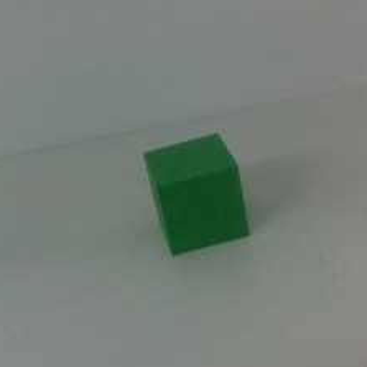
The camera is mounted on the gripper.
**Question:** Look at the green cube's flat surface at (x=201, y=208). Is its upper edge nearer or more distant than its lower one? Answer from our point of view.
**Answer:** nearer

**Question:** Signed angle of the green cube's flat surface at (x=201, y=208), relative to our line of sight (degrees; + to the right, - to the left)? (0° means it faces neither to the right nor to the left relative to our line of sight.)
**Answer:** 16

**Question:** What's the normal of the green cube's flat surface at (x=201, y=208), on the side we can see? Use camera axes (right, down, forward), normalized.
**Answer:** x=0.21, y=0.51, z=-0.83

